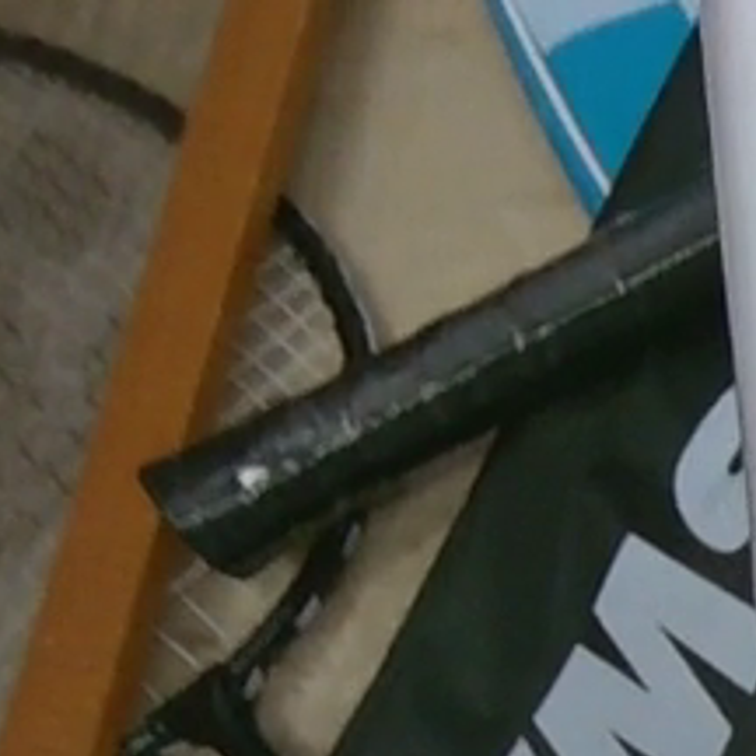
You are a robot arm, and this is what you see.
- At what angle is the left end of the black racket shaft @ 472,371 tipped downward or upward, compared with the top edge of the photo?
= Down by 29°
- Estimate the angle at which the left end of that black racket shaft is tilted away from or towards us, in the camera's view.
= Away by 5°
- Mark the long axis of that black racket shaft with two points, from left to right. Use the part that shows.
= 177,532 and 738,226
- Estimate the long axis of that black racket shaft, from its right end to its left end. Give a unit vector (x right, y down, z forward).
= (-0.83, 0.55, 0.13)
